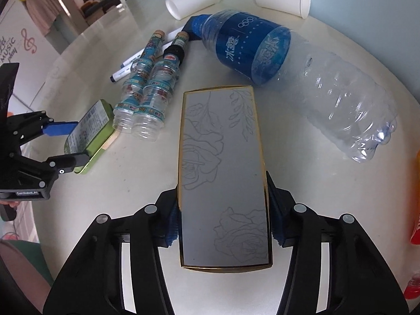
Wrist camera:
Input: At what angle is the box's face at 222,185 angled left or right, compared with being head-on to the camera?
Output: 7° left
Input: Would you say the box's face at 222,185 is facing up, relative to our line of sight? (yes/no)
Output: Yes
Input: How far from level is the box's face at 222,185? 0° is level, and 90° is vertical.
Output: 4°
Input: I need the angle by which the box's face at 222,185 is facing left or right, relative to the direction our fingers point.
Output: 8° left
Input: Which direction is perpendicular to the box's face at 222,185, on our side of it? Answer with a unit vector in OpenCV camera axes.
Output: (-0.18, -0.32, -0.93)
